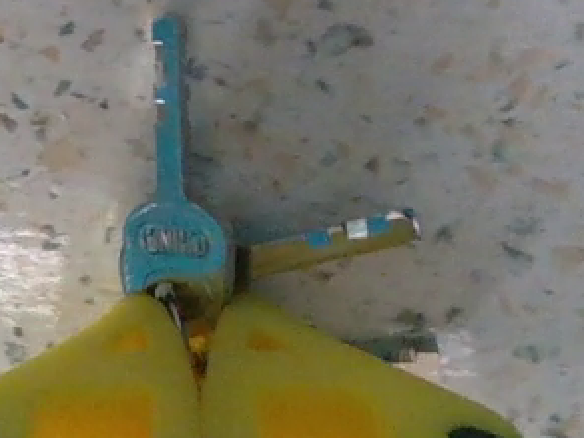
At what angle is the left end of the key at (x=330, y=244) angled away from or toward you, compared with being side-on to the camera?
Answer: 0°
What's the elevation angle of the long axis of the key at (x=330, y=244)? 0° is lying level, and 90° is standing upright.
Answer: 3°
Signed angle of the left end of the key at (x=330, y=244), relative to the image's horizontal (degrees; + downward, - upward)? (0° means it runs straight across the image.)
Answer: 14
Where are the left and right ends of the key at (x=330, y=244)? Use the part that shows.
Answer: (x=245, y=264) and (x=417, y=222)
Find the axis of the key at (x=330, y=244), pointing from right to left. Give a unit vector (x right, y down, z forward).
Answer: (-0.97, 0.25, 0.05)
